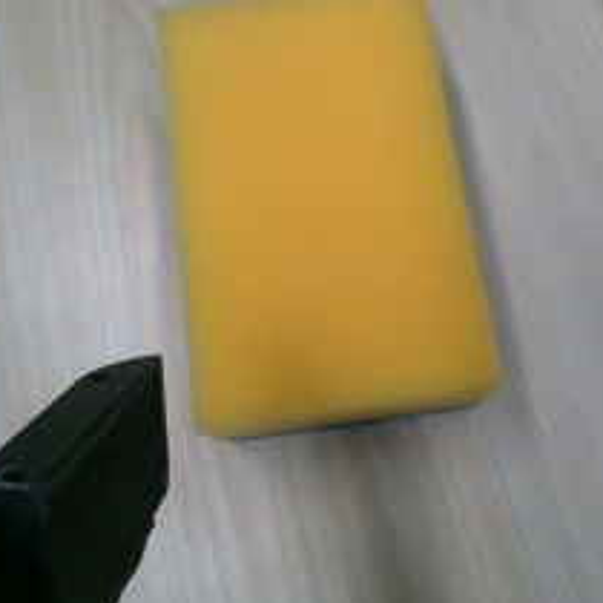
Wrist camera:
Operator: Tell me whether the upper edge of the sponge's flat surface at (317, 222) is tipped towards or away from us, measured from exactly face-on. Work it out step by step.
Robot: Normal (right, down, forward): [-0.09, -0.27, -0.96]
Result: Away from us.
